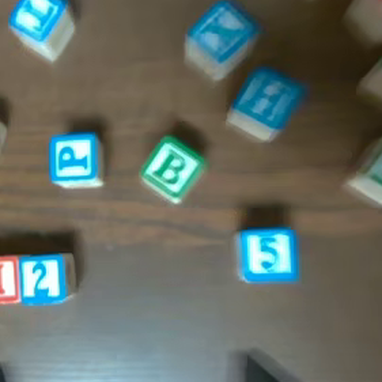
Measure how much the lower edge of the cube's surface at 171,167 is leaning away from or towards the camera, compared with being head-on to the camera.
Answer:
towards the camera by 10°
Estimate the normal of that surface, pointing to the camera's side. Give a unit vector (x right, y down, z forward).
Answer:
[0.01, -0.13, -0.99]
